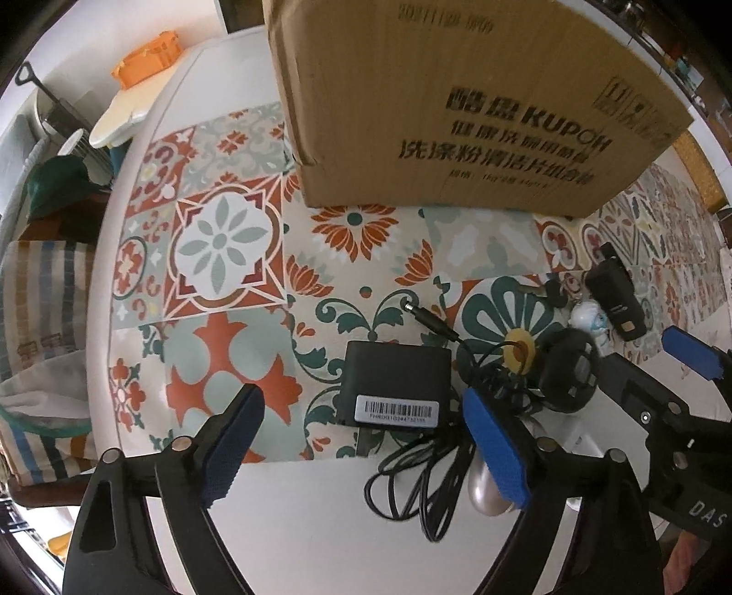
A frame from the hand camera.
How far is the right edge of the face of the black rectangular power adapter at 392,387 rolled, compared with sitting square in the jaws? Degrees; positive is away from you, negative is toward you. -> -5
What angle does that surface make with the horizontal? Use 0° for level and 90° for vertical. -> 9 deg
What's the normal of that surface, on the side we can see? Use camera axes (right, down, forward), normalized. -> x=-0.06, y=-0.38, z=-0.92
